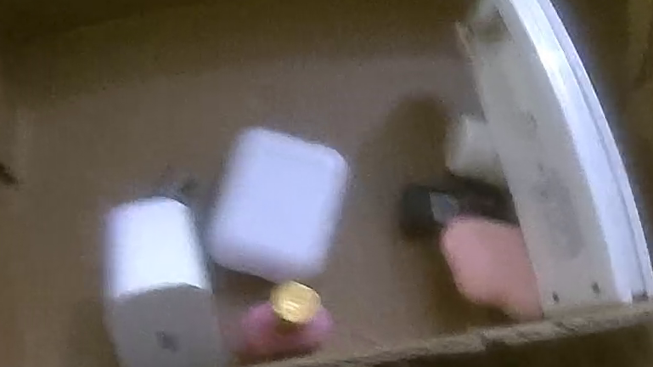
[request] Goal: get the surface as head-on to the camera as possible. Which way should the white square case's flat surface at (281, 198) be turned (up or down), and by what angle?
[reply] turn it down by 25 degrees
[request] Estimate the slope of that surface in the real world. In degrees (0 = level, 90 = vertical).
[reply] 10 degrees
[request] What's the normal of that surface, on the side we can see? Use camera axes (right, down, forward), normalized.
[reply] (0.18, -0.45, -0.88)
